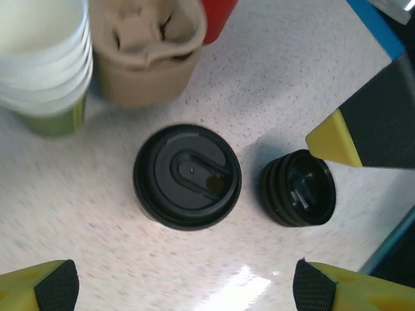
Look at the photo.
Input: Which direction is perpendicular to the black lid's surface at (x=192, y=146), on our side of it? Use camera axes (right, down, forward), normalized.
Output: [0.31, -0.29, -0.90]
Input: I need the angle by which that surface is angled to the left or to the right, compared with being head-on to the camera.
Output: right by 16°
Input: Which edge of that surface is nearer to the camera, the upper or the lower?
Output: lower
